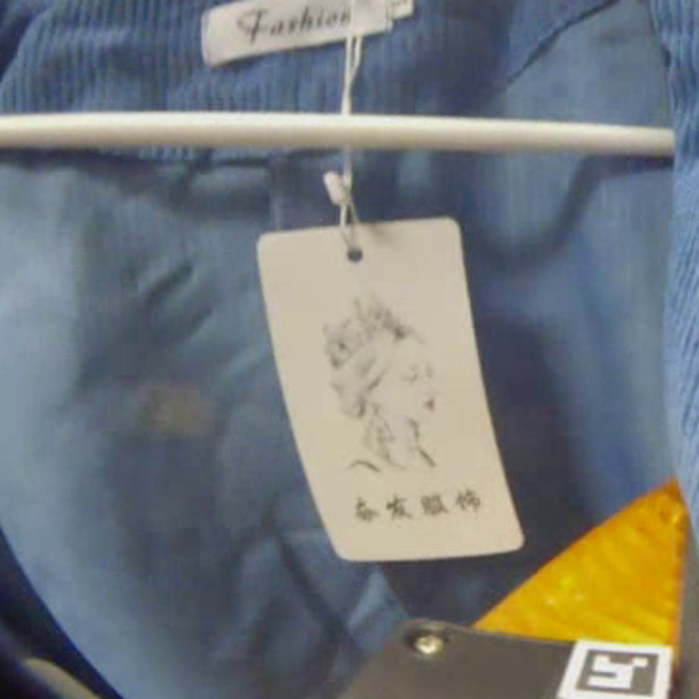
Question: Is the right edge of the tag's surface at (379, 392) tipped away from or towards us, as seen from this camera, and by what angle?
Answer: 7° towards

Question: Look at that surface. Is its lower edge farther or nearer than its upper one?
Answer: farther

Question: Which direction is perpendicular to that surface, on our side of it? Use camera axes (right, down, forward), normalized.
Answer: x=-0.18, y=0.12, z=-0.98

